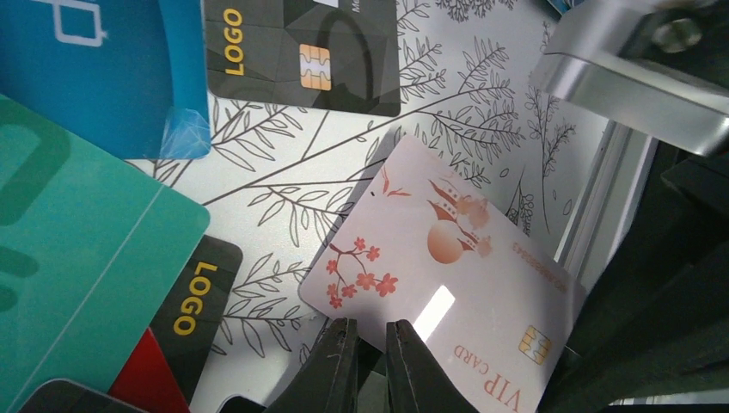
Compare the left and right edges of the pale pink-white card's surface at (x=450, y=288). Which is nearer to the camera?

the left edge

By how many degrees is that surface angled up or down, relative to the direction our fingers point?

up by 32°

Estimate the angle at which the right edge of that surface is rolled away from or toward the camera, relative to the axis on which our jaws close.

away from the camera by 22°

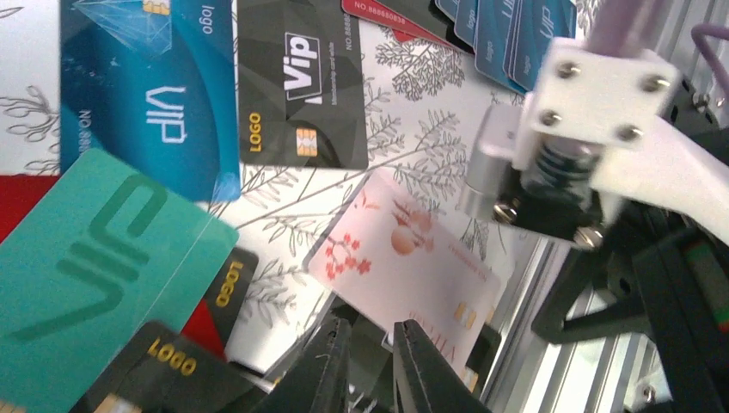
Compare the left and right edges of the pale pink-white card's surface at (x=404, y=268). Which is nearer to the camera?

the left edge

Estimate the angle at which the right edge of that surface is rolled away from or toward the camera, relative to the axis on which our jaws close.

away from the camera by 28°

